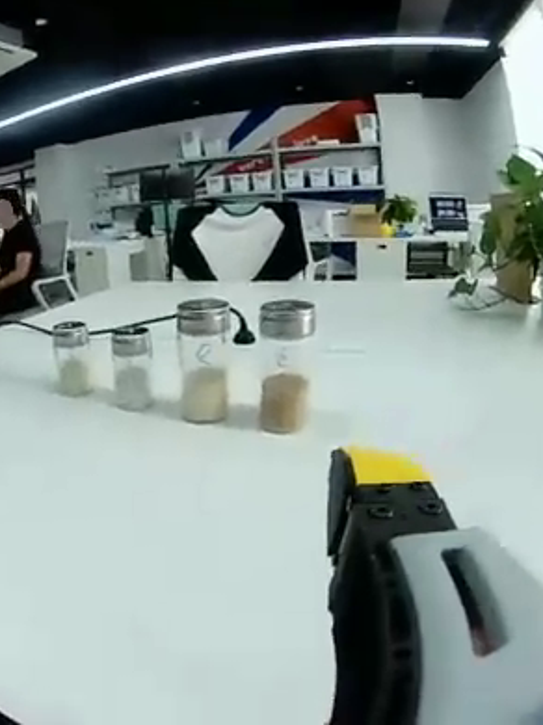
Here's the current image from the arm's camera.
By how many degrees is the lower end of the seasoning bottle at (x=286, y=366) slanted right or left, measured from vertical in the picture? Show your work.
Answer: Ends: lower (x=280, y=432); upper (x=288, y=300)
Result: 3° left.
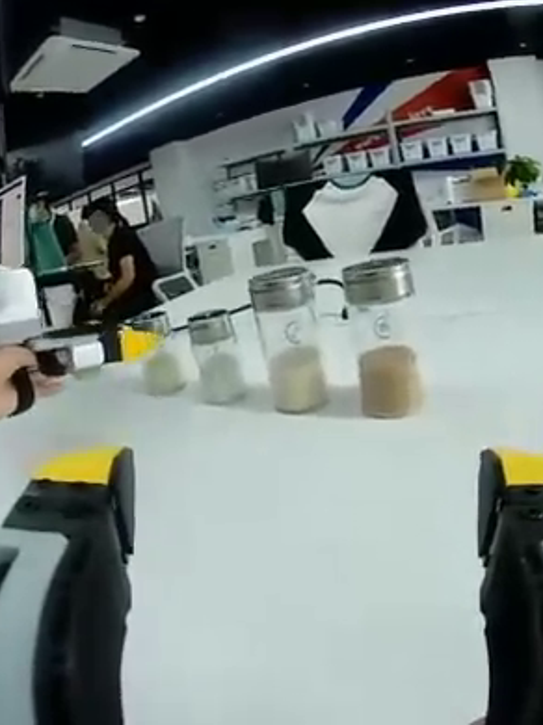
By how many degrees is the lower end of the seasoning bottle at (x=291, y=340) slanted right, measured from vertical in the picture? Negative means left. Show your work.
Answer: Ends: lower (x=307, y=411); upper (x=275, y=269)
Result: 13
